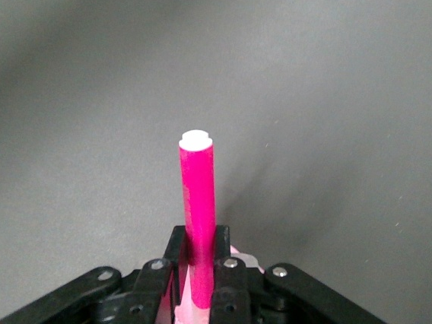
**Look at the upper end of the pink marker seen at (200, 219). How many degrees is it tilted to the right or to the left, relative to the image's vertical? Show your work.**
Ends: upper (196, 130); lower (204, 321)
Result: 3° left

